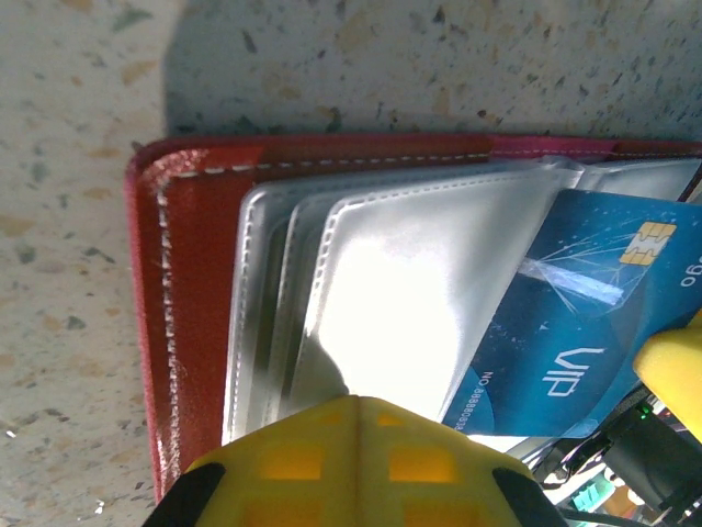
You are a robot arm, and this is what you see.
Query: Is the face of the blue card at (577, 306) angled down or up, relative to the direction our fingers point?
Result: down
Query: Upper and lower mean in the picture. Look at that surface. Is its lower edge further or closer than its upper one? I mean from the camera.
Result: further
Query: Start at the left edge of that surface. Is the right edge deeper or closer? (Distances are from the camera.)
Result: deeper
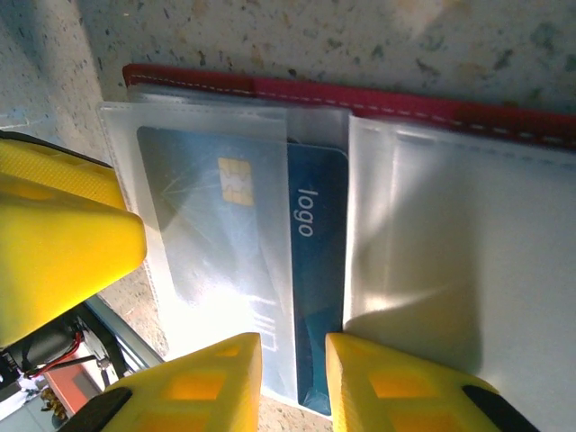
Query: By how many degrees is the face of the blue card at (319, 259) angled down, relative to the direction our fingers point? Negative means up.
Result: 2
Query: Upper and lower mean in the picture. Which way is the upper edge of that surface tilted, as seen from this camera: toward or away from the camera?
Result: toward
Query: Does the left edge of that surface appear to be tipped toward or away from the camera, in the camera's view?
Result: away
